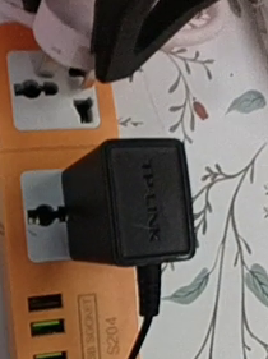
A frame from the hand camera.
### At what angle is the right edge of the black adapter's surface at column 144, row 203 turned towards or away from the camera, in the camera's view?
22 deg away

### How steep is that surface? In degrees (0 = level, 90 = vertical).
2 deg

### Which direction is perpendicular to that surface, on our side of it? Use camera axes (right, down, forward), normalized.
[0.35, -0.15, -0.92]

